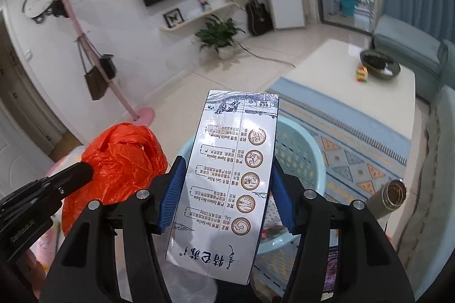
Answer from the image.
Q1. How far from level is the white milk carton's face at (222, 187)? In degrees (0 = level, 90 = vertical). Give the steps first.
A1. Normal (right, down, forward): (-0.20, -0.27, -0.94)
Up: (-0.26, -0.52, -0.81)
Result: 17°

